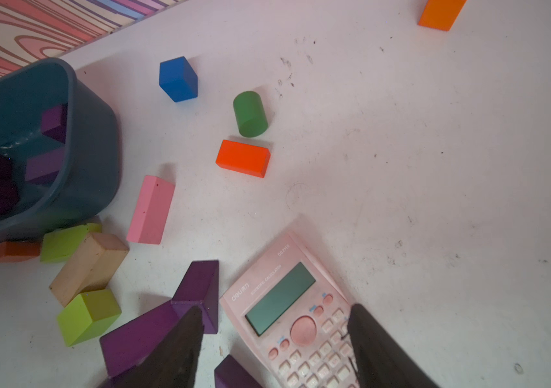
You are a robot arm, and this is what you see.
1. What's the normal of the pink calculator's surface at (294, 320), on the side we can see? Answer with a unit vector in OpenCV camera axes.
(-0.15, -0.20, -0.97)
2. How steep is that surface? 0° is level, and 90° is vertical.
4 degrees
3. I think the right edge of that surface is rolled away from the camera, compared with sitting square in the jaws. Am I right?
no
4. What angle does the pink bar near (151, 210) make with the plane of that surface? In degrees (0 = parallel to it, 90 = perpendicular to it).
2 degrees
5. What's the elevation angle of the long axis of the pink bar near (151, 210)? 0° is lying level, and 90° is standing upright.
0 degrees
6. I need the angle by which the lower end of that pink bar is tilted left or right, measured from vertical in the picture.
16 degrees left
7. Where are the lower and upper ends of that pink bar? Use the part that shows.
(142, 243) and (160, 177)
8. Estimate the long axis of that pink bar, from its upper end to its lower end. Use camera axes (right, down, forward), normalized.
(-0.18, 0.96, -0.21)
